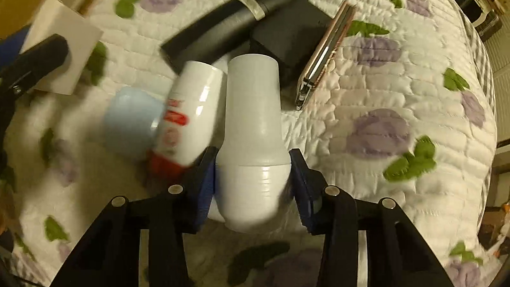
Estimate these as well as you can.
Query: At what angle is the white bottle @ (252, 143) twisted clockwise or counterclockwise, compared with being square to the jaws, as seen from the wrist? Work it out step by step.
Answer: Ends: upper (253, 54); lower (251, 232)
Axis, lower to upper (right, down, forward): (0.01, -0.98, 0.21)
Fingers: (-0.01, -0.45, 0.89)
Result: 1 degree clockwise
